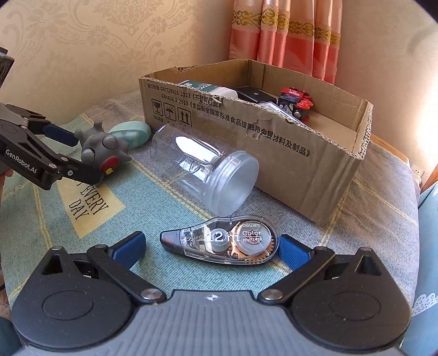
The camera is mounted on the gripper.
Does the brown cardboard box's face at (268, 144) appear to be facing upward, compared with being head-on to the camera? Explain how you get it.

Normal (right, down, forward): x=-0.64, y=0.48, z=-0.60
Result: No

